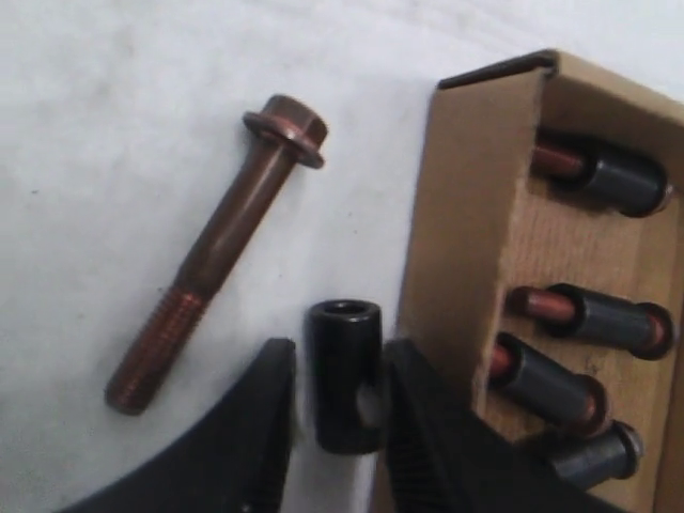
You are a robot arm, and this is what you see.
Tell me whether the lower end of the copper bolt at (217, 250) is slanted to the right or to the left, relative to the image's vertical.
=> to the left
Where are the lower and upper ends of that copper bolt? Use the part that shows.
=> (119, 411) and (304, 105)
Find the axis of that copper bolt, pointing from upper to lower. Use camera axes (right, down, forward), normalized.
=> (-0.49, 0.87, -0.08)
